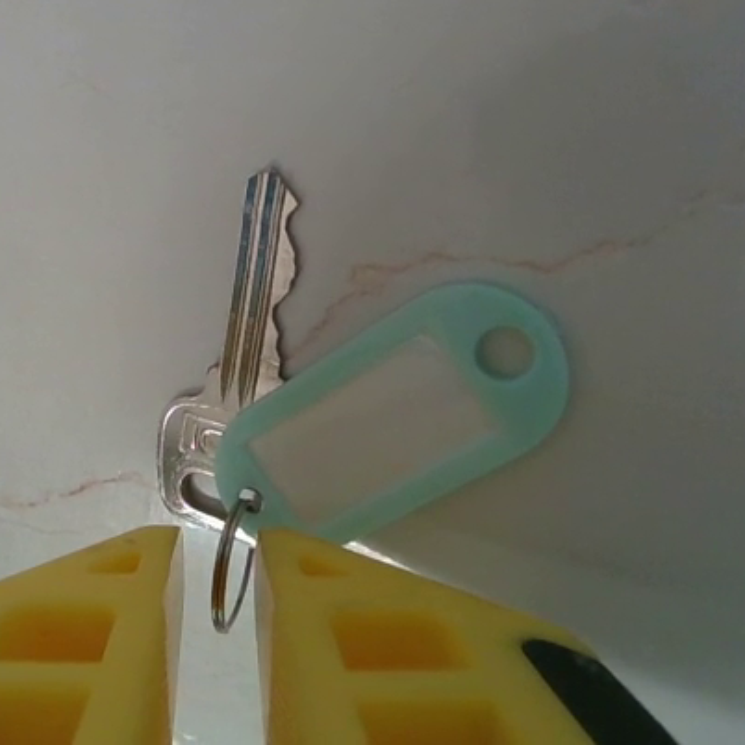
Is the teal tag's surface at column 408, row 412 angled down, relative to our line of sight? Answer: yes
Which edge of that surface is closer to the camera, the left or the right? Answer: right
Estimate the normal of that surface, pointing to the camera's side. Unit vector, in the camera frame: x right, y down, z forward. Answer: [-0.23, 0.28, -0.93]
